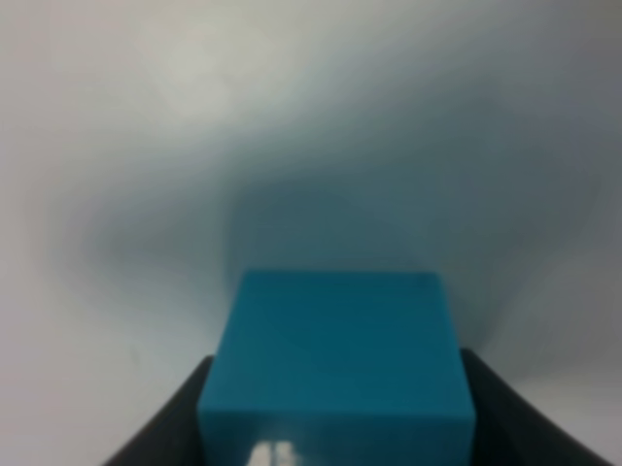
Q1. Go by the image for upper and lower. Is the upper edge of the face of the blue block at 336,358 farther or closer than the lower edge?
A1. farther

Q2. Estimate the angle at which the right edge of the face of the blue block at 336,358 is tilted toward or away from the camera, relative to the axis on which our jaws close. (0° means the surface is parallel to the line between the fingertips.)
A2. 3° toward the camera

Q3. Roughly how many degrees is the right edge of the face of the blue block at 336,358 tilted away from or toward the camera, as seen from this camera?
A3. 0°

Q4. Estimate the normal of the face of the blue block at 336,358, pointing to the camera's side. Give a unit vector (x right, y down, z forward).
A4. (-0.02, -0.85, -0.53)

